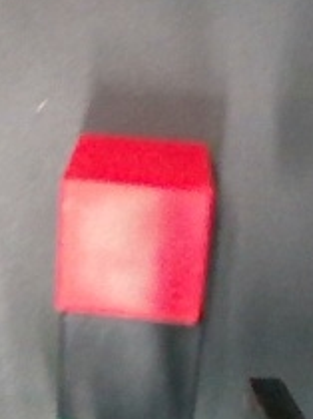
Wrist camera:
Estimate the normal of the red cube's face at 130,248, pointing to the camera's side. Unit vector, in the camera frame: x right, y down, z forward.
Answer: (-0.03, 0.28, -0.96)
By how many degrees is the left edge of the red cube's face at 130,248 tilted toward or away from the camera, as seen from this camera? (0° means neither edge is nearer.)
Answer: 4° away from the camera
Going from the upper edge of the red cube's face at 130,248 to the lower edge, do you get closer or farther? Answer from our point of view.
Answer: farther
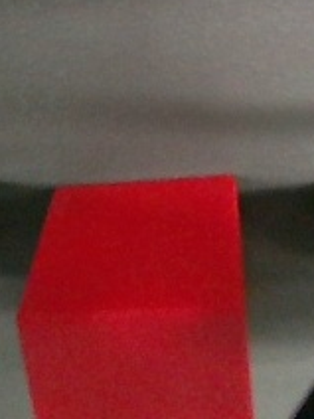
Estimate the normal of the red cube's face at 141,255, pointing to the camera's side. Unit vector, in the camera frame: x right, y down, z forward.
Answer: (-0.09, -0.77, -0.64)
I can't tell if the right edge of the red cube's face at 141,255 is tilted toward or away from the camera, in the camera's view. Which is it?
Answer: toward the camera
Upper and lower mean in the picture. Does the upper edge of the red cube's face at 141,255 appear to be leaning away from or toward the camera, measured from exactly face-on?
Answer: away from the camera
